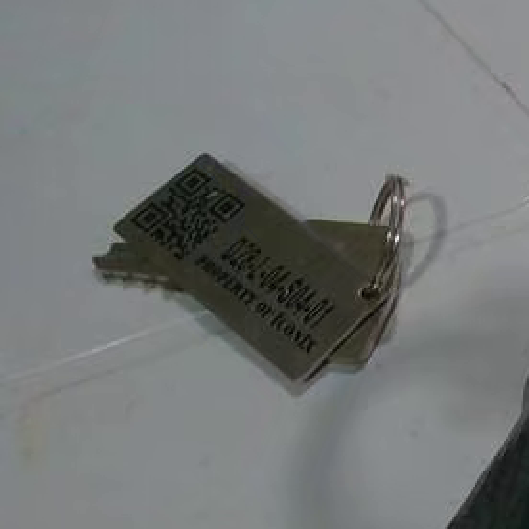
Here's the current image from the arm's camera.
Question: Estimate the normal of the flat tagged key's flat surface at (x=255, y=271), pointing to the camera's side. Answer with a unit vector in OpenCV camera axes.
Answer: (-0.36, -0.55, -0.75)

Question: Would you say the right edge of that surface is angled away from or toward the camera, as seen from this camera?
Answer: toward the camera

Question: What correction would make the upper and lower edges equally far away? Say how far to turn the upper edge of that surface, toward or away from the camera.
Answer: turn it 36 degrees toward the camera

